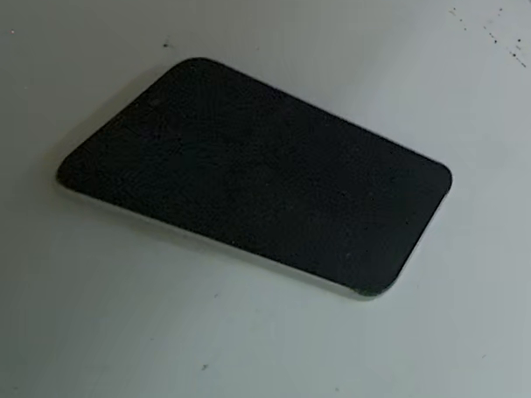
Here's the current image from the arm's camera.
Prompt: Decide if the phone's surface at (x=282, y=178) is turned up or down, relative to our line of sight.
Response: up

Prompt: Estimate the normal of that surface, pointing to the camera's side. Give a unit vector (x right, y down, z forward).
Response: (0.13, -0.37, -0.92)

